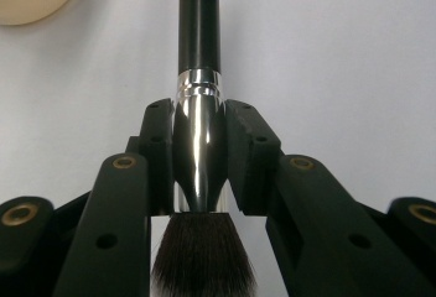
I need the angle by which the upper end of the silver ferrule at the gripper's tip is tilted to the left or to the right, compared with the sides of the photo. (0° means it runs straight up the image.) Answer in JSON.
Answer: {"direction": "right", "degrees": 1}
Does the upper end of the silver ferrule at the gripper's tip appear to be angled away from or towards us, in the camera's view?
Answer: Away
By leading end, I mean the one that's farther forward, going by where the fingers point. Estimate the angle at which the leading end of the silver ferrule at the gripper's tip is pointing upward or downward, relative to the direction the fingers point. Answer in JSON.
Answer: {"direction": "up", "degrees": 58}
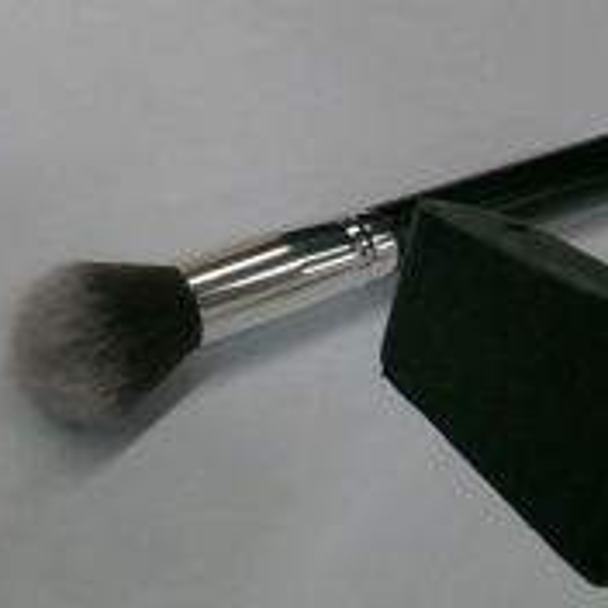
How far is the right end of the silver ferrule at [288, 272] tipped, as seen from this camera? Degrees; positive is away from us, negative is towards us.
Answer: 34
